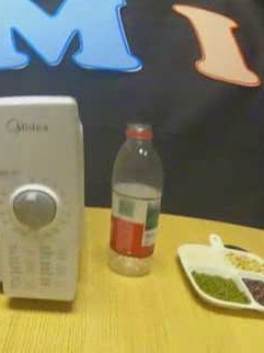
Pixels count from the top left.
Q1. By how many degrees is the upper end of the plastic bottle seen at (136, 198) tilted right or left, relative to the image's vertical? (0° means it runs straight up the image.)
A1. right by 3°

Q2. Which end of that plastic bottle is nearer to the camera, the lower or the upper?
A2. upper

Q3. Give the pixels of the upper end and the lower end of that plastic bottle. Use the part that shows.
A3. (137, 122) and (129, 275)

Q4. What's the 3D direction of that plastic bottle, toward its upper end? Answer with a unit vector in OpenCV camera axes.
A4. [0.08, -0.99, -0.08]

